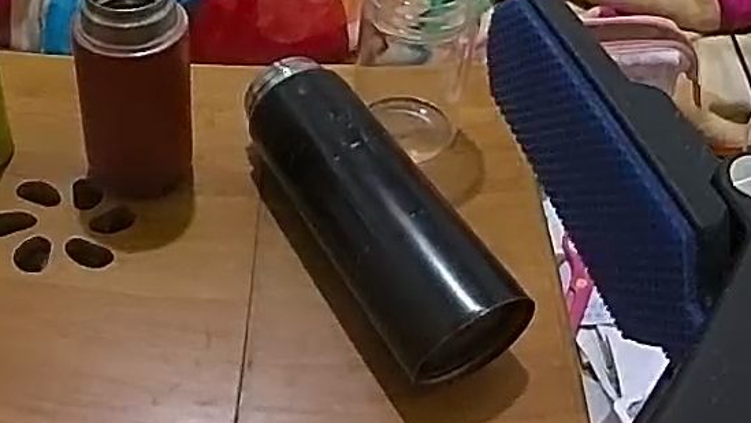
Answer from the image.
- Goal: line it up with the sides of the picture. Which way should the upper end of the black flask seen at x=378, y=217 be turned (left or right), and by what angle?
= Turn it right by 35 deg
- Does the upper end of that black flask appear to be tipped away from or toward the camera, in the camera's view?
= Away
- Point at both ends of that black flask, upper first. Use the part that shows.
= x=272, y=64 and x=483, y=366
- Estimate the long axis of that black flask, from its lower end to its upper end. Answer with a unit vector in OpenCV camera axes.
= [-0.48, -0.70, 0.53]
